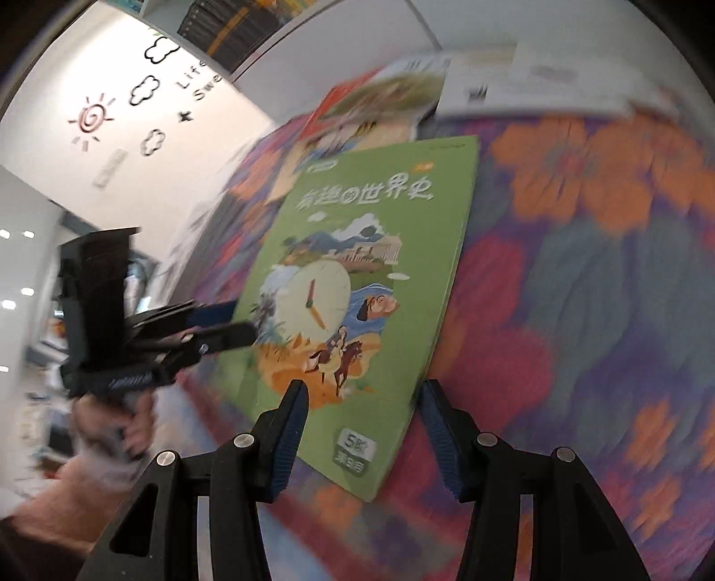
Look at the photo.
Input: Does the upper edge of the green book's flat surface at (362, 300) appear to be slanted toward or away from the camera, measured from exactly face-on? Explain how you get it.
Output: Normal (right, down, forward): [-0.52, -0.38, -0.76]
Result: away
